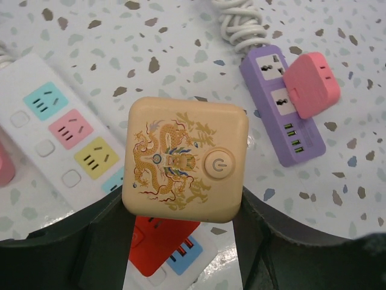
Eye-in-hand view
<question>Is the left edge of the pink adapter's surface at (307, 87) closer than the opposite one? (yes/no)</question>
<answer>no</answer>
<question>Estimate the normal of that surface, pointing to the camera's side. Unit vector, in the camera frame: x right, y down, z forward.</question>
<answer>(-0.94, 0.25, -0.24)</answer>
